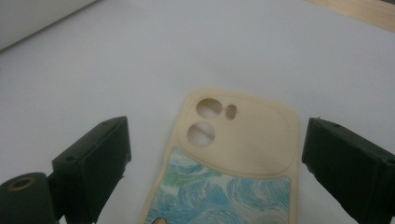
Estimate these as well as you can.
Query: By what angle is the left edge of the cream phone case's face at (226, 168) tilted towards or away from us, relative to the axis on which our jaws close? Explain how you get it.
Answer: Normal (right, down, forward): (-0.02, -0.54, -0.84)
Line between the fingertips: (1.00, 0.01, 0.01)
Result: away from us by 2°
